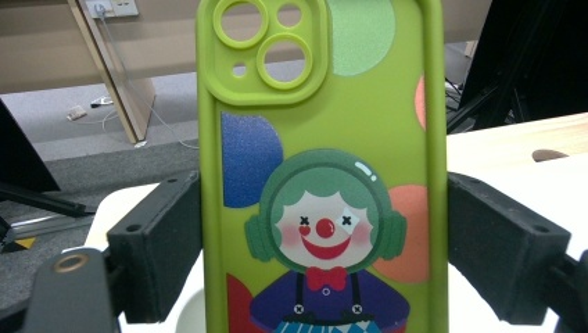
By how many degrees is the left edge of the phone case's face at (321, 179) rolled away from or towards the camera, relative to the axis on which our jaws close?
2 deg away from the camera
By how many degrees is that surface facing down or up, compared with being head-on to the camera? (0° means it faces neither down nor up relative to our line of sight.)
3 deg down
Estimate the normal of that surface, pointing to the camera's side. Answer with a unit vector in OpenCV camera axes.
x=-0.03, y=0.01, z=-1.00
